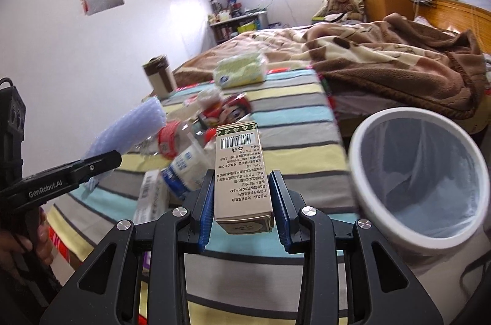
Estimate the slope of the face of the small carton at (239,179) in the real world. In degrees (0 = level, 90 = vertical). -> 10°
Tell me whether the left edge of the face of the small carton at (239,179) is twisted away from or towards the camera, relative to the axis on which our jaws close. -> away from the camera
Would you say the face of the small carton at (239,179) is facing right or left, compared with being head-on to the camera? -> left
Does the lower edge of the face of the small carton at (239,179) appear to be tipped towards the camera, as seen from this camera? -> yes
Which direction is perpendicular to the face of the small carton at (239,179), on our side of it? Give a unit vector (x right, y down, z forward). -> [-0.18, -0.58, -0.79]
